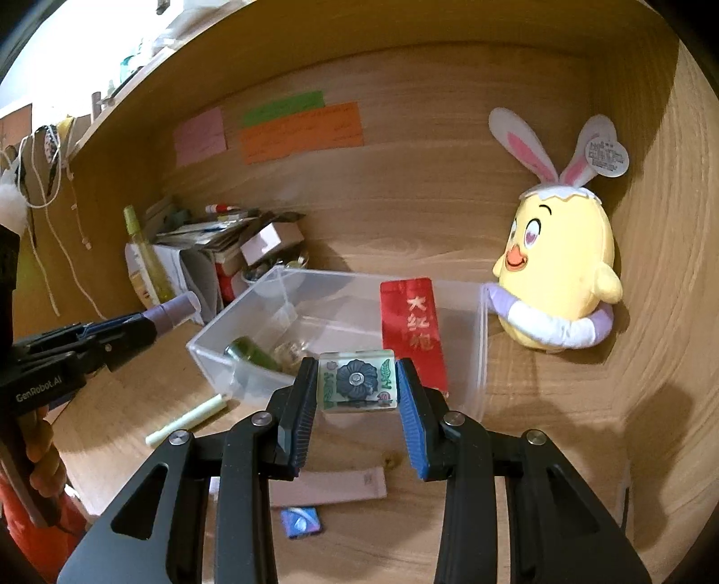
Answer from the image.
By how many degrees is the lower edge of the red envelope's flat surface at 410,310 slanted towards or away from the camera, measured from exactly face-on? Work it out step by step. Normal (right, down, forward): [-0.19, -0.43, -0.88]
Result: towards the camera by 22 degrees
